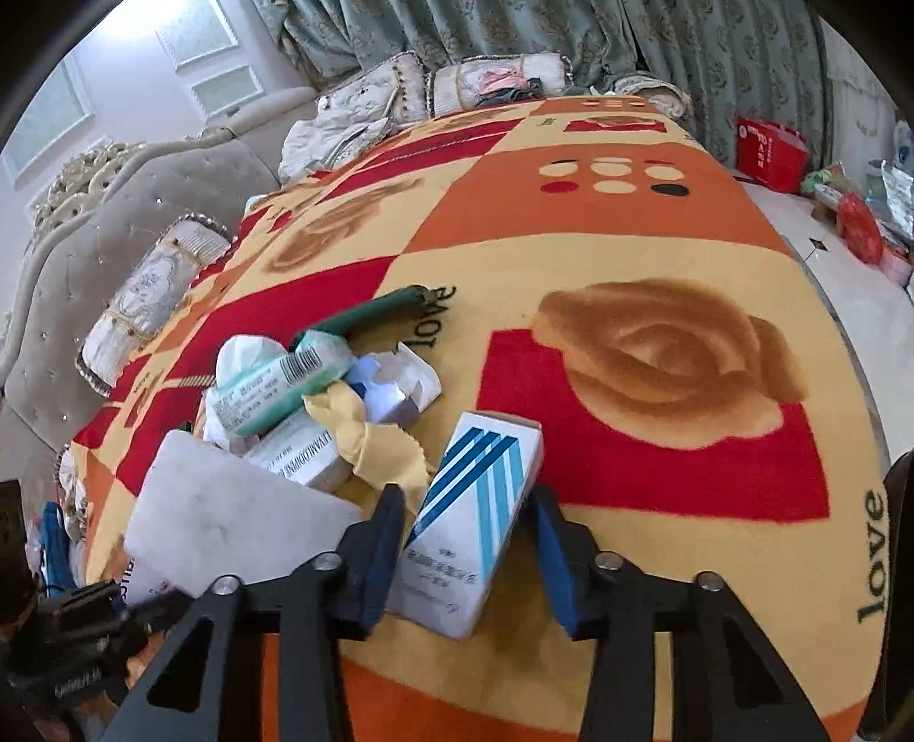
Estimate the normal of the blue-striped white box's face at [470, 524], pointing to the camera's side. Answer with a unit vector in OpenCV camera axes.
(-0.20, -0.54, -0.81)
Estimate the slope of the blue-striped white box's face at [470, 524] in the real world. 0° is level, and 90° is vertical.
9°
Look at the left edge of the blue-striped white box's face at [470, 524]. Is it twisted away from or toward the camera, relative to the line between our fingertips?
Away from the camera
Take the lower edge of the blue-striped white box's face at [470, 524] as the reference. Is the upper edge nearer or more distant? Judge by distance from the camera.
More distant
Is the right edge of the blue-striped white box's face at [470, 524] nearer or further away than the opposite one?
Nearer
